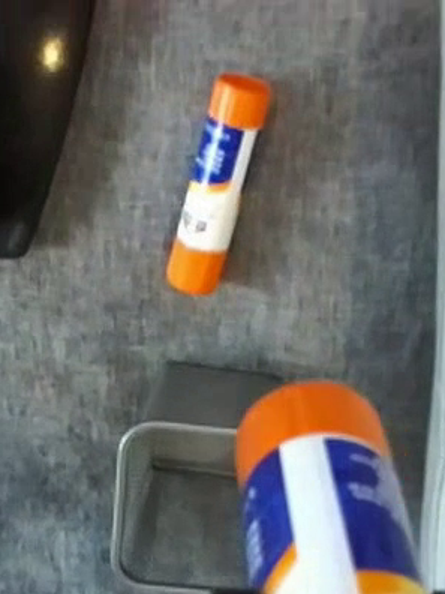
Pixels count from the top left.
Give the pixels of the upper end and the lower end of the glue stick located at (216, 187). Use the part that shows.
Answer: (242, 74) and (190, 294)
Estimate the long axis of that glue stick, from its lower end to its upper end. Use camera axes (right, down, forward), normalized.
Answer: [0.23, -0.89, -0.39]
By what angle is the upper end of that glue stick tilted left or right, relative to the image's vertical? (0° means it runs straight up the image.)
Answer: right by 13 degrees
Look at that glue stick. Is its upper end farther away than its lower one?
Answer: no
